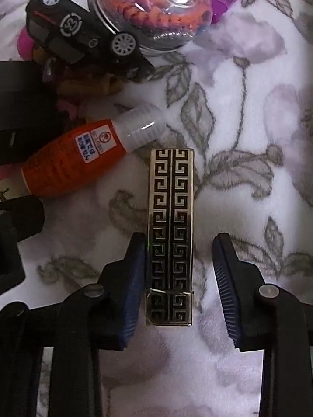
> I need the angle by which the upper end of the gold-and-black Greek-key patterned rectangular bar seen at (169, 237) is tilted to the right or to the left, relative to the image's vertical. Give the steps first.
Ends: upper (170, 147); lower (169, 326)
Result: 0°
